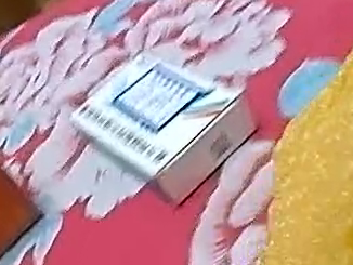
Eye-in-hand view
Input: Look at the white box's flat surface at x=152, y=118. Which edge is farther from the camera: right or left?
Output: left
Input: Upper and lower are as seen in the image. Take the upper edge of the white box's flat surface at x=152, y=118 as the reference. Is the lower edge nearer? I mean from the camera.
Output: yes
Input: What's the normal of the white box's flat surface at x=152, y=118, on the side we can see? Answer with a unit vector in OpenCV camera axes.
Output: (-0.47, -0.69, -0.55)
